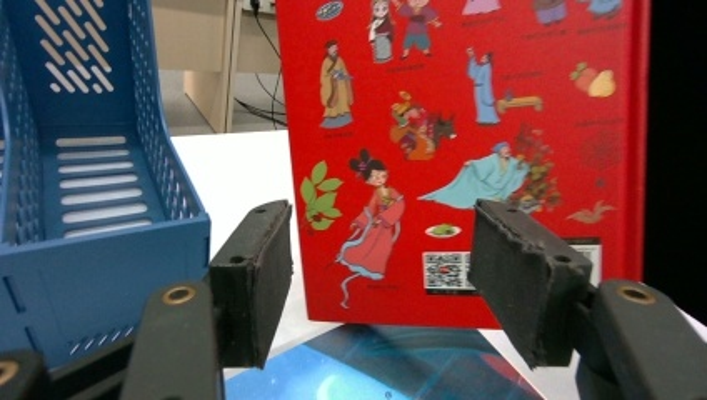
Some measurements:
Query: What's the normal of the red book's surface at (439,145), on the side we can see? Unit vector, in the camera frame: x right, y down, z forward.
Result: (-0.25, 0.18, -0.95)
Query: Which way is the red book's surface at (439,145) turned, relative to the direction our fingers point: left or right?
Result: Left
